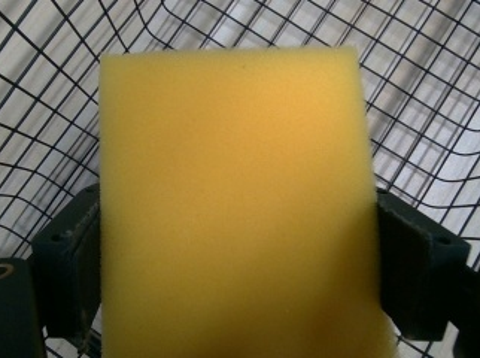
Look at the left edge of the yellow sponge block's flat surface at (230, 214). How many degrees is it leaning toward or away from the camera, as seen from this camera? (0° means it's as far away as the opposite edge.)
Toward by 6°.
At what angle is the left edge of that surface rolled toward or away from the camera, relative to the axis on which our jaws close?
Toward by 1°.
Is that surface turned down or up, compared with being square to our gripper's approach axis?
Up.
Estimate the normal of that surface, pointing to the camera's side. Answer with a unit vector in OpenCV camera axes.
(0.13, -0.07, -0.99)
